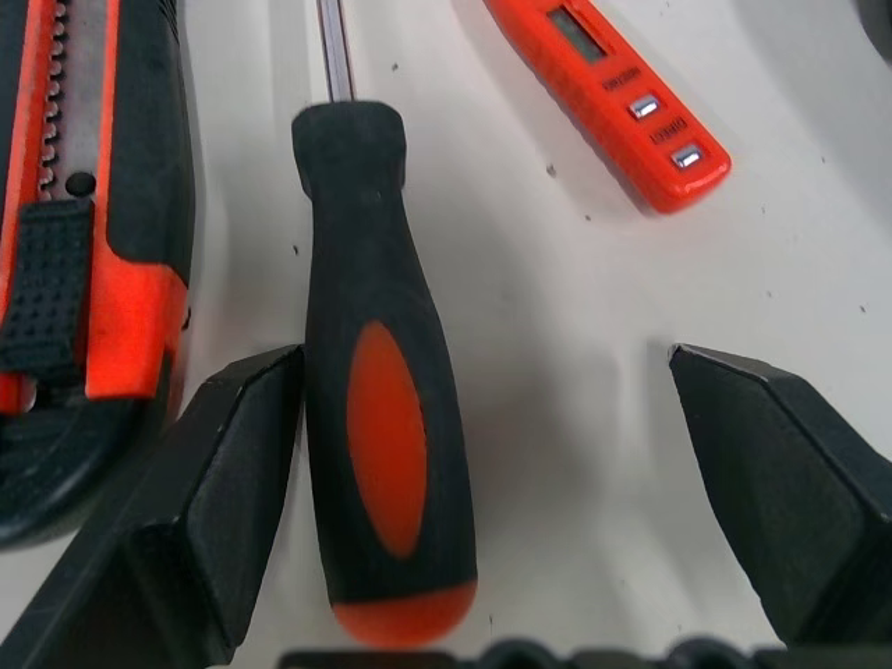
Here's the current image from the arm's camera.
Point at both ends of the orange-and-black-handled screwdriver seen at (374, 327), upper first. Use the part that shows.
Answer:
(334, 0) and (416, 644)
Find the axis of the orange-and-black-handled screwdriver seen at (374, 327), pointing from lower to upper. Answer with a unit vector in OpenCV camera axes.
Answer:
x=-0.16, y=-0.92, z=0.36
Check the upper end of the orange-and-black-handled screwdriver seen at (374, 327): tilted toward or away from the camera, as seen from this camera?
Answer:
away from the camera
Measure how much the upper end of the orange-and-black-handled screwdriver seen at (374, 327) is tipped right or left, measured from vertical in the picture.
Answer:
7 degrees left
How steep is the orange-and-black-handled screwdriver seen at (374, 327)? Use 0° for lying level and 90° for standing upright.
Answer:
5 degrees
